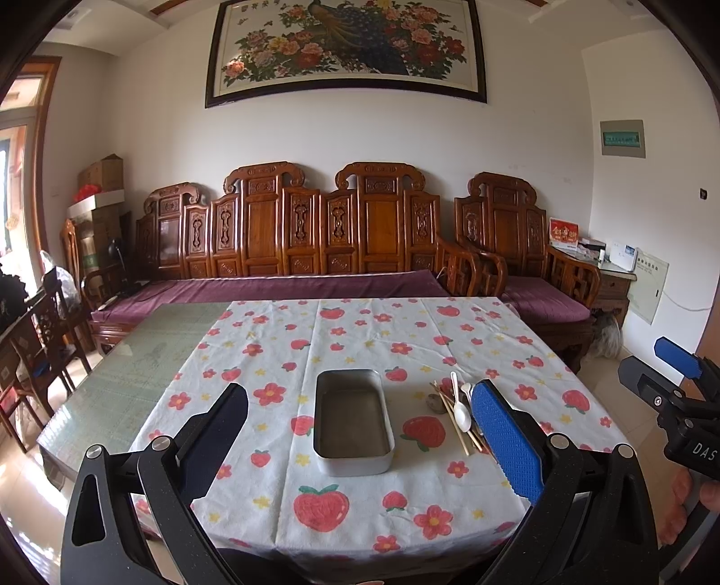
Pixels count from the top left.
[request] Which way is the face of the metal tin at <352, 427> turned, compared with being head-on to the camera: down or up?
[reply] up
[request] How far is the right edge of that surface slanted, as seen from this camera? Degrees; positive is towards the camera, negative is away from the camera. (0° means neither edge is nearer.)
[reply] 0
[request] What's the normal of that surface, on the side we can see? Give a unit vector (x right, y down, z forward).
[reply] [0.02, -0.92, -0.39]
